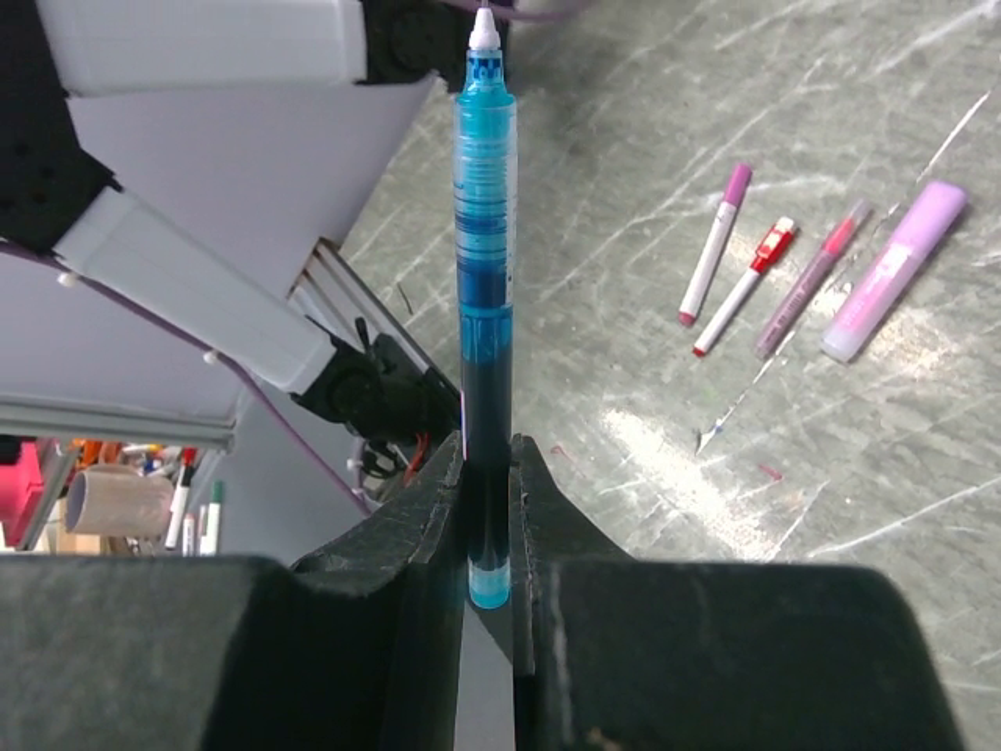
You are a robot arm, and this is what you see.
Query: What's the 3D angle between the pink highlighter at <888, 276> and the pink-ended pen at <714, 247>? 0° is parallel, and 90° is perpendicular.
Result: 15°.
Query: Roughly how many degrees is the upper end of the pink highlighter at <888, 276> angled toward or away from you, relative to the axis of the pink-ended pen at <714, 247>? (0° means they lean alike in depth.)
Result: Toward me by 8°.
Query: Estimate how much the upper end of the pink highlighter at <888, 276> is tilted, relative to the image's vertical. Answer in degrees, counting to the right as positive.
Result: 35
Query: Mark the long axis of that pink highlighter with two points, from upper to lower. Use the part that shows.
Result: <952, 185> and <831, 356>
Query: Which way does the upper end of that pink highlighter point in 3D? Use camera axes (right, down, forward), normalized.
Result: x=0.47, y=-0.84, z=-0.27
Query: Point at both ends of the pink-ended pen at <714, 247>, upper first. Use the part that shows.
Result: <745, 164> and <684, 325>
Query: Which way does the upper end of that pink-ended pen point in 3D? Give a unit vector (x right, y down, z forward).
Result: x=0.36, y=-0.93, z=-0.05
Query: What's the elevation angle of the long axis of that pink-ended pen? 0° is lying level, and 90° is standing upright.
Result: 1°.
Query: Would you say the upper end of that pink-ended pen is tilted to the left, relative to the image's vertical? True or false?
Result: False.
